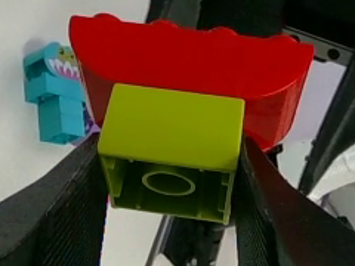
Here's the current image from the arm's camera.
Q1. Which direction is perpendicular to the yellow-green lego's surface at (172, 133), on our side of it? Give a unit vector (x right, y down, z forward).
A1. (-0.02, -0.43, -0.90)

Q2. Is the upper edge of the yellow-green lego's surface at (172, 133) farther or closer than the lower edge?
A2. farther

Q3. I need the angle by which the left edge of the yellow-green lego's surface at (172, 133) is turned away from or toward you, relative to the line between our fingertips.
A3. 0 deg

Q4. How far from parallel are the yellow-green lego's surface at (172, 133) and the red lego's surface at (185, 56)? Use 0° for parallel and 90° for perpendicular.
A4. 2 deg

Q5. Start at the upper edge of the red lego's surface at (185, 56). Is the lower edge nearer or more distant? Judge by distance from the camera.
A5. nearer

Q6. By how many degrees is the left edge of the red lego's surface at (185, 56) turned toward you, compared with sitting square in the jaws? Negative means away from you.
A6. 0

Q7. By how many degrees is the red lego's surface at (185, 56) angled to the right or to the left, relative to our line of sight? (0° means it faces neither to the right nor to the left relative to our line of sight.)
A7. to the left by 1 deg

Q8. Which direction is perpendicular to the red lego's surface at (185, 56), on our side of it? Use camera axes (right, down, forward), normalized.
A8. (-0.02, -0.39, -0.92)

